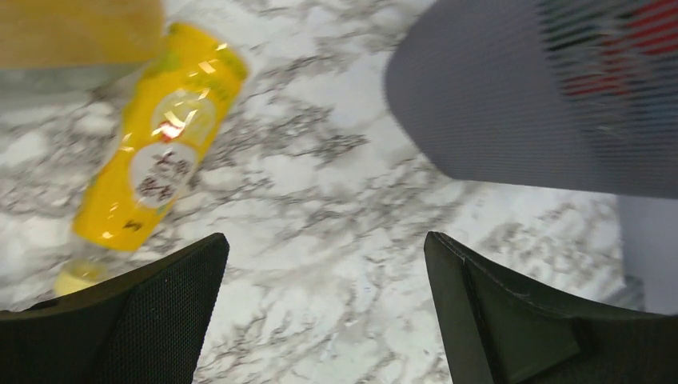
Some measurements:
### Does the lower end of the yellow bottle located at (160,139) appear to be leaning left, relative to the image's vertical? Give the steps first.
Ends: lower (102,246); upper (216,37)
Result: yep

